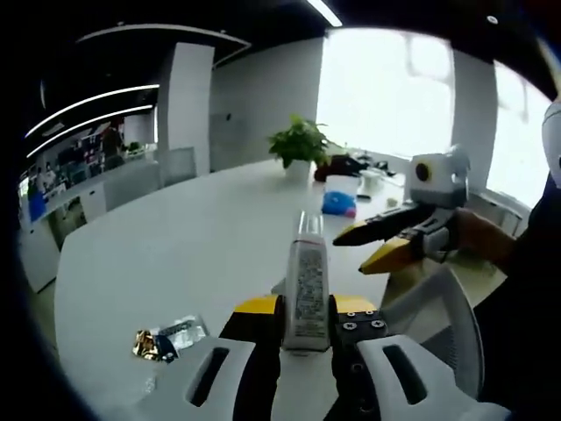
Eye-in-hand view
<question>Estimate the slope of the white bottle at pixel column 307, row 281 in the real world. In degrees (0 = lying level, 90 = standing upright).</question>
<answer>13 degrees</answer>
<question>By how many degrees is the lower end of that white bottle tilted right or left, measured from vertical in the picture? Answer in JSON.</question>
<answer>{"direction": "left", "degrees": 1}</answer>
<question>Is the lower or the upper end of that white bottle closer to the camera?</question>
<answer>lower</answer>
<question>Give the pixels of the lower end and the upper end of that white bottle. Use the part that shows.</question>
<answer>column 305, row 351 and column 309, row 210</answer>
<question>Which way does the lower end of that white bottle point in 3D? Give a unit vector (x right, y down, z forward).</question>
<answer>[-0.12, 0.63, -0.76]</answer>
